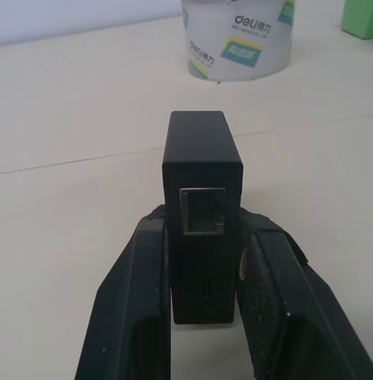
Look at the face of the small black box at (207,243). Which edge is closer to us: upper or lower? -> The upper edge.
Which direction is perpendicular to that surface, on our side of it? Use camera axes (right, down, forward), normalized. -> (-0.02, 0.35, -0.94)
